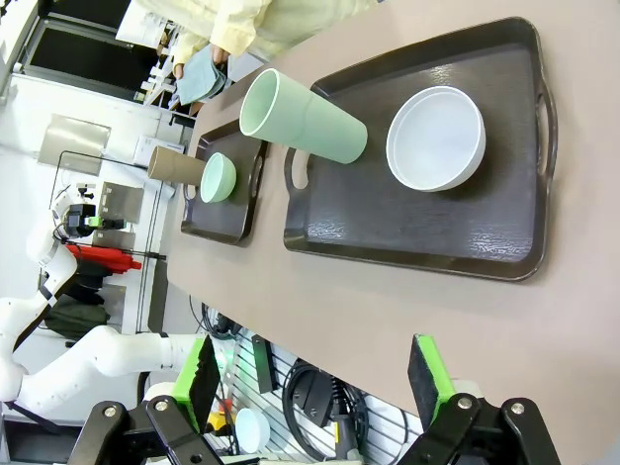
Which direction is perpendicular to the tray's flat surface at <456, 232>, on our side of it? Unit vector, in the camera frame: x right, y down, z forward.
[-0.77, -0.17, -0.62]
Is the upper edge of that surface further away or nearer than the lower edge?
further away
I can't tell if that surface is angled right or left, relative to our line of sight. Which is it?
left
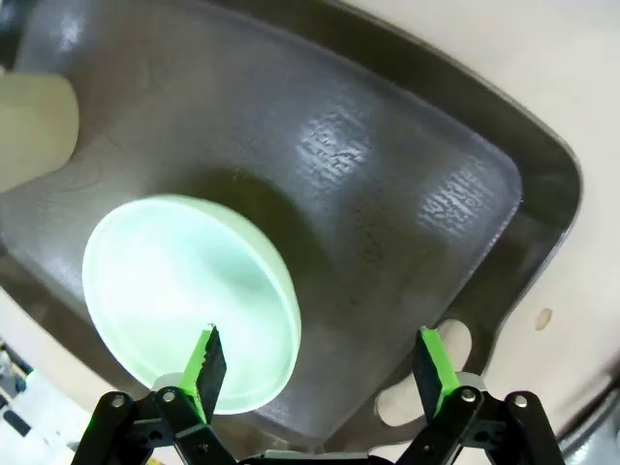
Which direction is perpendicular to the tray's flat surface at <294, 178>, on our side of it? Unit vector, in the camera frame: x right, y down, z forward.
[-0.19, 0.34, -0.92]
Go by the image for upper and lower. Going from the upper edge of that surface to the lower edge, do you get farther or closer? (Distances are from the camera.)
farther
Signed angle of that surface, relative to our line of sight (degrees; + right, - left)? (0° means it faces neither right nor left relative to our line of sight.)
-14
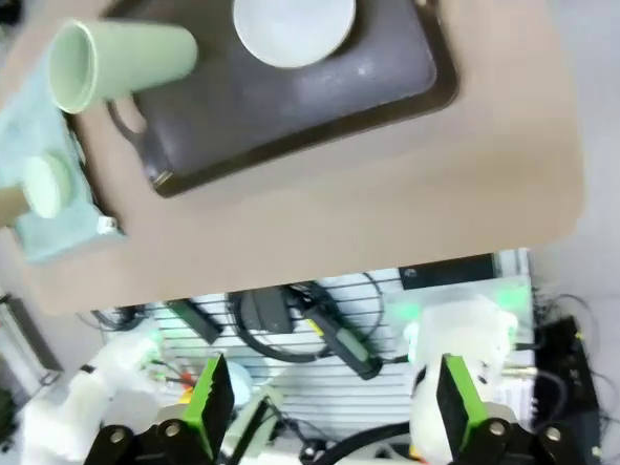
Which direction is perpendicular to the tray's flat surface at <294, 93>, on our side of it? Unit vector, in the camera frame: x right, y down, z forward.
[-0.34, 0.41, -0.85]
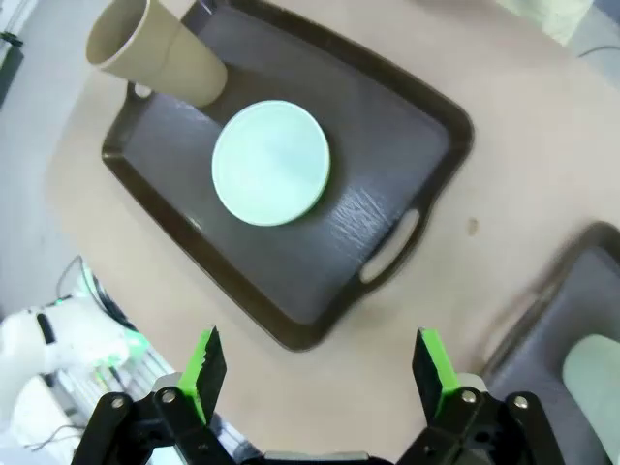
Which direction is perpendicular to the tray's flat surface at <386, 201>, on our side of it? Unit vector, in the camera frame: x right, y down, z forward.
[-0.30, -0.01, -0.95]
